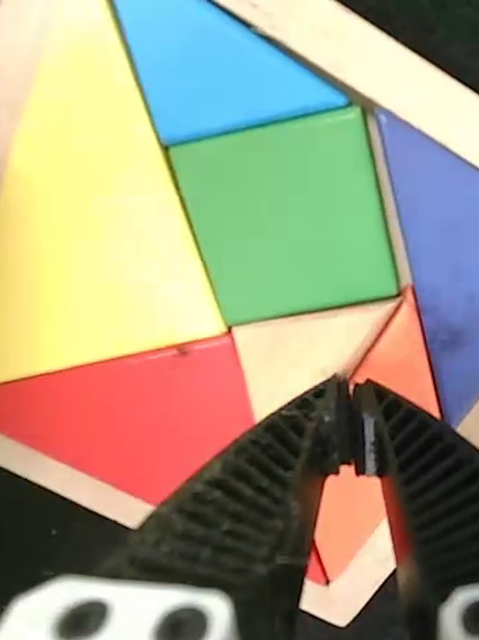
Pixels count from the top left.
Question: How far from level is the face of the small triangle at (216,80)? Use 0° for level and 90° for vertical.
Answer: 2°

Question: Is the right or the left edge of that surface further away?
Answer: the left edge

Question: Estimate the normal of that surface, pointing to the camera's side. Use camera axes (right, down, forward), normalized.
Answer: (-0.24, 0.36, -0.90)

